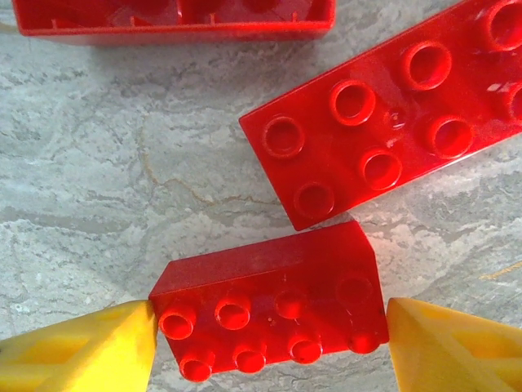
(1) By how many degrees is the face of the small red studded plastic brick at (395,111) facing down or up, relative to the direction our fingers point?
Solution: 7° up
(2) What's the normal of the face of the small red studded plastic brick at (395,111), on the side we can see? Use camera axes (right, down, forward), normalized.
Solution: [-0.05, 0.32, -0.95]
